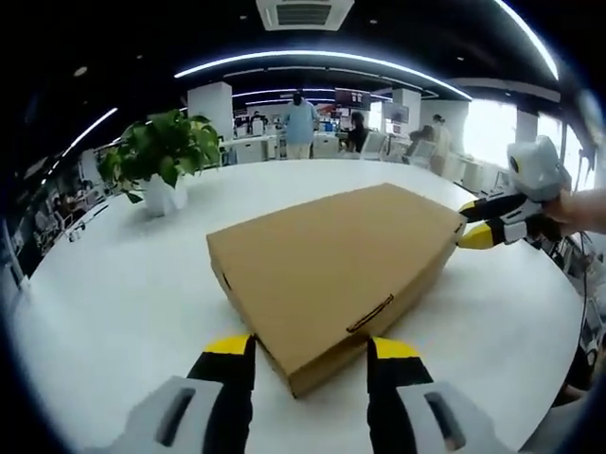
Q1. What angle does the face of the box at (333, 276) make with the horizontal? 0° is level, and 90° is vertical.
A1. 3 degrees

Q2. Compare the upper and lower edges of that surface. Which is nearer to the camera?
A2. The lower edge

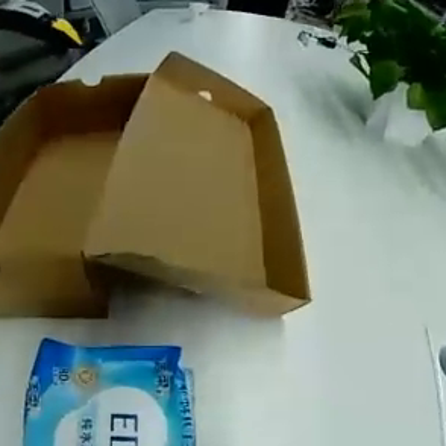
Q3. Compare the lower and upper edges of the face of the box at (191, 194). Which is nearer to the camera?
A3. The lower edge

